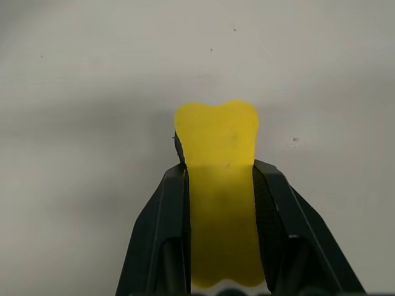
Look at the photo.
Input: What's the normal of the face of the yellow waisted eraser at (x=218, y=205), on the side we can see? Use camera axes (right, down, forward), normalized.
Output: (-0.03, -0.27, -0.96)
